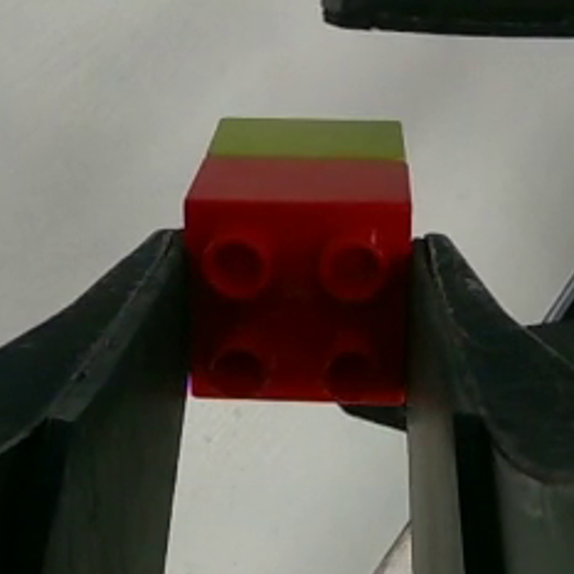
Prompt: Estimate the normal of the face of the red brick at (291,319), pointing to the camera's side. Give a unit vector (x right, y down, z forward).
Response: x=-0.04, y=0.39, z=-0.92

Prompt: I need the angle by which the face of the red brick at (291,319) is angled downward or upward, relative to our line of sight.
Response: down by 25°

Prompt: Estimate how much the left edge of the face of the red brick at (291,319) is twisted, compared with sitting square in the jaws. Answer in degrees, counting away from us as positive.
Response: 0

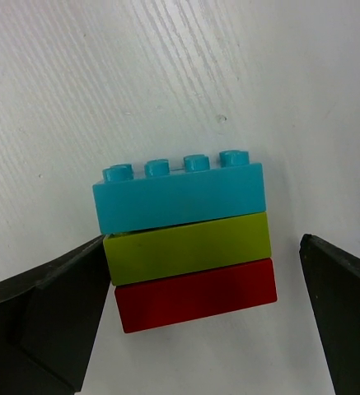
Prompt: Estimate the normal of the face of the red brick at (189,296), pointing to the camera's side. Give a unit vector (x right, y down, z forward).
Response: x=0.04, y=0.17, z=-0.99

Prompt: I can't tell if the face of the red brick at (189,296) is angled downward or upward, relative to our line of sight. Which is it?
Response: down

